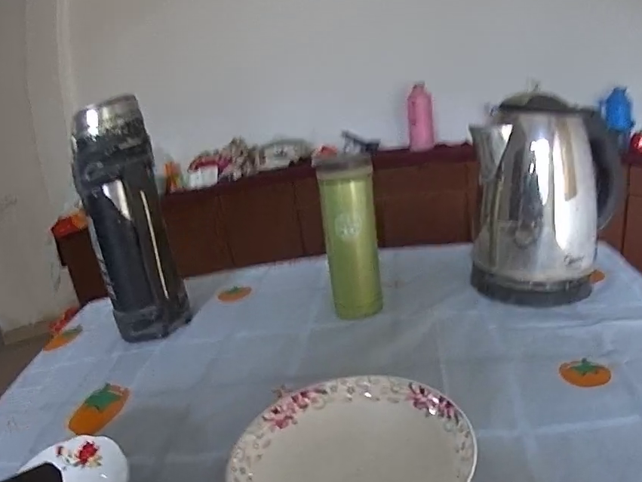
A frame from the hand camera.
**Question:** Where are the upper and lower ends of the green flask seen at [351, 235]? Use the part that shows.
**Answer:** [341, 154] and [362, 317]

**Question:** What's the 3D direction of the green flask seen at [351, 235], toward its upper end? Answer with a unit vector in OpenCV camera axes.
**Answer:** x=-0.16, y=-0.95, z=-0.26

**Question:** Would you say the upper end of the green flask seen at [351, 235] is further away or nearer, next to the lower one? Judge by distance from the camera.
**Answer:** Nearer

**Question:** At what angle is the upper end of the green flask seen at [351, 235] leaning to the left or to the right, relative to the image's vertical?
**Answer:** 7° left

